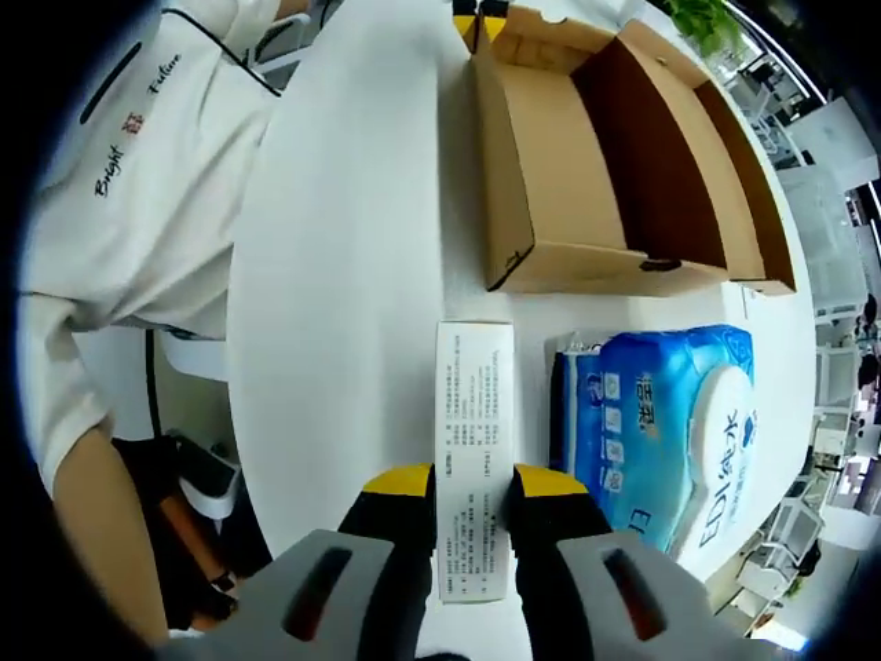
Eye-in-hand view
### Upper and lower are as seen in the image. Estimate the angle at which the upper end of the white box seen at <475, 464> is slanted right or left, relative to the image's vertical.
1° right.

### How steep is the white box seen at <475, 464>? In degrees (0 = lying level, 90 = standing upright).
7°.

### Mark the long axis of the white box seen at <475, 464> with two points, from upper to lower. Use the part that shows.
<476, 322> and <471, 602>

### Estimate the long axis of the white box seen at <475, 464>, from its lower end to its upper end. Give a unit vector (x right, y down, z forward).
(0.03, -0.98, 0.21)

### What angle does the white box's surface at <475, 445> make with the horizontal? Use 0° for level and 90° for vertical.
9°.

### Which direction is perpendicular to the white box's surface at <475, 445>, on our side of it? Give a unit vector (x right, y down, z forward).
(-0.03, -0.21, -0.98)

